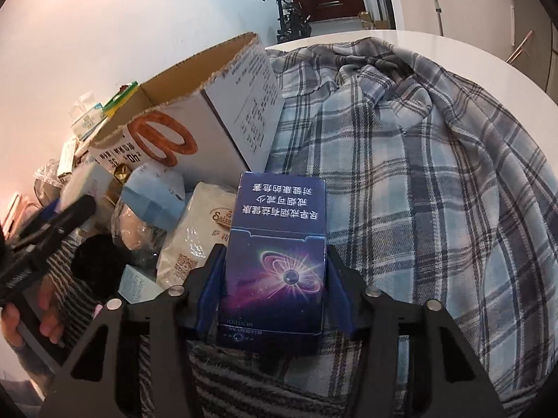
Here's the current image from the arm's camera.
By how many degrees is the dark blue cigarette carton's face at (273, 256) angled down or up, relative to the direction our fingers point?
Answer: 41° up.
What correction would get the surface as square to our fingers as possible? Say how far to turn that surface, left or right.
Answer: Turn it 1° left.
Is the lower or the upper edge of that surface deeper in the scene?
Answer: Upper.
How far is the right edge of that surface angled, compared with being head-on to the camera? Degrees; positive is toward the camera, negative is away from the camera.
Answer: -2
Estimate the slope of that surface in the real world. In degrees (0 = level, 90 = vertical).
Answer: 19°.
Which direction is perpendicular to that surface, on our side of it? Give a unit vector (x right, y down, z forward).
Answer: [0.05, -0.38, -0.92]
